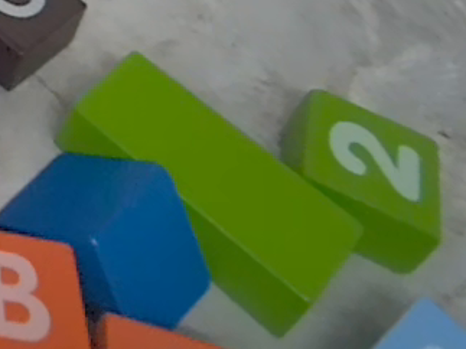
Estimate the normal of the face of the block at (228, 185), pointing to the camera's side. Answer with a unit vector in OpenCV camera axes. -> [0.41, -0.58, -0.70]
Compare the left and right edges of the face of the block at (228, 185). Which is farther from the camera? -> Right.
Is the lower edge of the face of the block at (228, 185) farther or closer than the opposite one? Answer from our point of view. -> Closer.
